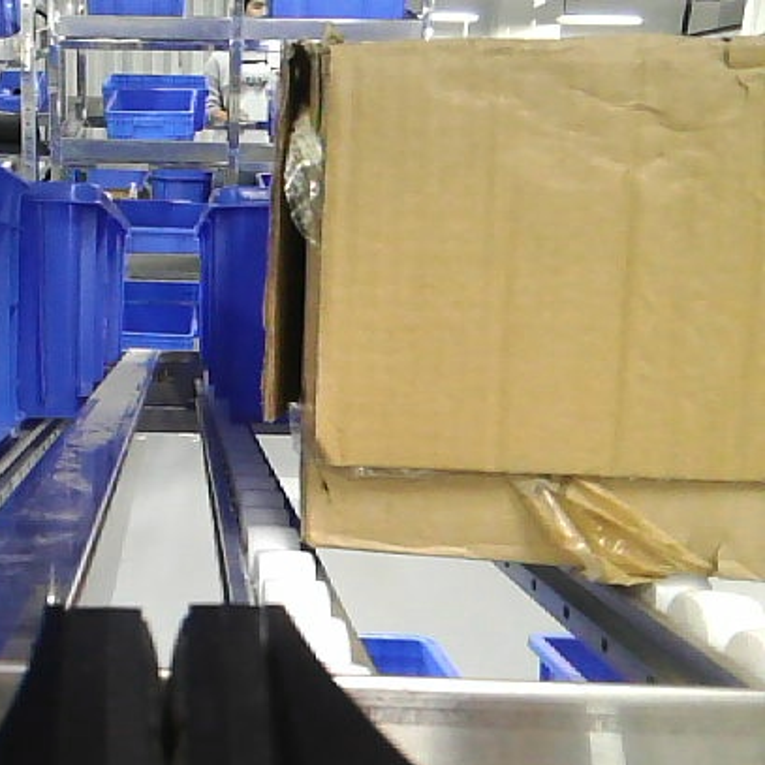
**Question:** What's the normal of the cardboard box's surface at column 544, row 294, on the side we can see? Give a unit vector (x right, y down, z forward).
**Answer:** (0.11, 0.07, -0.99)

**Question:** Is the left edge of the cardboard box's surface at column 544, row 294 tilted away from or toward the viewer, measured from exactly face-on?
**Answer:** Toward the viewer.

